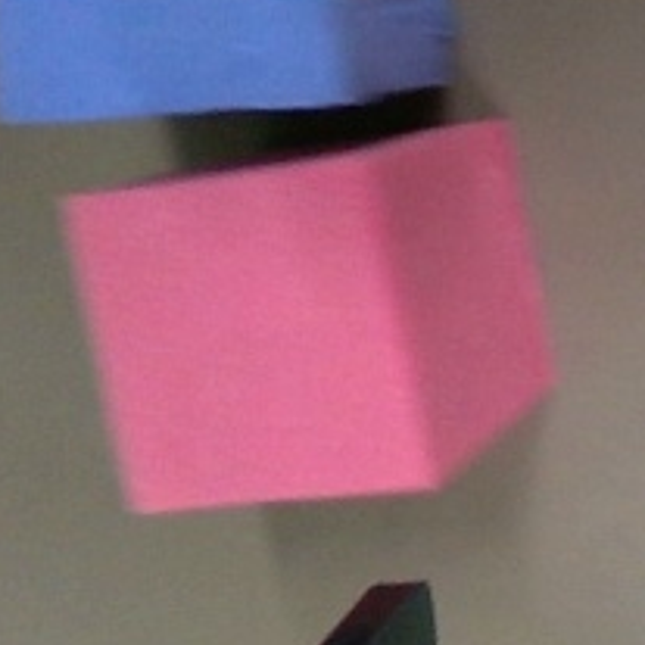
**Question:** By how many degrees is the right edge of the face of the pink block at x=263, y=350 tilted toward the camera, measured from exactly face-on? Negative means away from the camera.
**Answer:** 32

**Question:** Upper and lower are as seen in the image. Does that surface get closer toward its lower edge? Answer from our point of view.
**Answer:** No.

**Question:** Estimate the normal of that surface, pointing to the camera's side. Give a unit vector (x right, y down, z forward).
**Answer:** x=-0.47, y=0.22, z=-0.85

